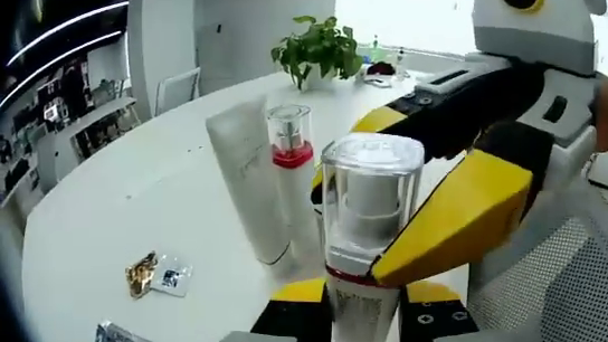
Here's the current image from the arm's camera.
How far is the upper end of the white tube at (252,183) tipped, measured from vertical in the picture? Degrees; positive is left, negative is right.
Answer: 16
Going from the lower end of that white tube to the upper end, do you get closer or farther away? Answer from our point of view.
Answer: Closer
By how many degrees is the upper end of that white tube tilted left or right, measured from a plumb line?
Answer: Left by 2 degrees
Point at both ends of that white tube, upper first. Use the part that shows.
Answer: (233,103) and (279,261)
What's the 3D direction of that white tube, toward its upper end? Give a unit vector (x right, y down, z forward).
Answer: [-0.13, -0.86, -0.50]
